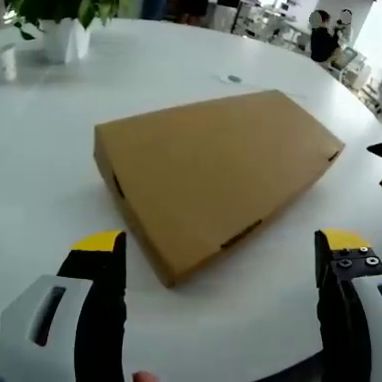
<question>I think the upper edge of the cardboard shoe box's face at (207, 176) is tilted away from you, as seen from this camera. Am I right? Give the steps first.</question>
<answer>Normal (right, down, forward): (0.16, -0.54, -0.82)
Result: Yes.</answer>
